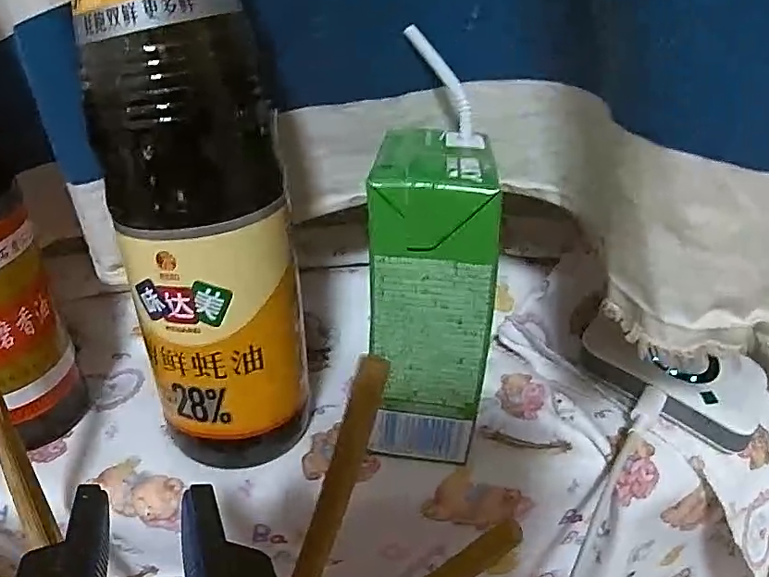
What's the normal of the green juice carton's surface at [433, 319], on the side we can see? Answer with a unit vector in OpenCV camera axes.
(-0.11, 0.48, -0.87)
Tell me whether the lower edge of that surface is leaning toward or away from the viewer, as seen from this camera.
away from the viewer
